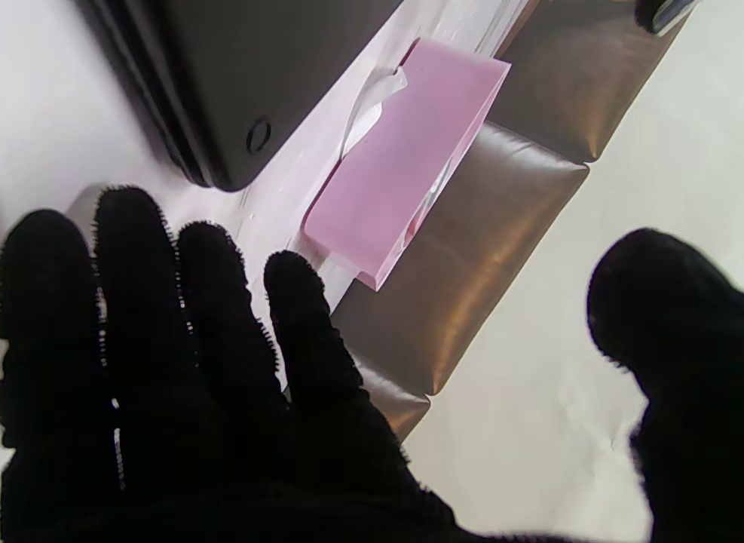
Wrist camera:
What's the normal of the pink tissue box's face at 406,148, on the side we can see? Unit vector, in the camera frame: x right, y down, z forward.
(-0.08, -0.17, -0.98)

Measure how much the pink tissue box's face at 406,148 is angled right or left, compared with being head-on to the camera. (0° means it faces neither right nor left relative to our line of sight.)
left by 1°

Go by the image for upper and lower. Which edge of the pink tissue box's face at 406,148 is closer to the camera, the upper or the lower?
lower

